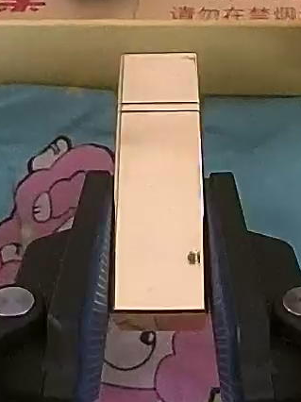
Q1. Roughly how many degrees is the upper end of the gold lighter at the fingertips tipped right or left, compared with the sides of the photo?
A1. left by 3 degrees

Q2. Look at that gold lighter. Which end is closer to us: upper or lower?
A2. lower

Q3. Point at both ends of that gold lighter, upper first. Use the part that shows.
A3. (153, 53) and (164, 316)

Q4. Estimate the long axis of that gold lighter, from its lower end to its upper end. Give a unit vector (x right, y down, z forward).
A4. (-0.03, -0.90, 0.44)

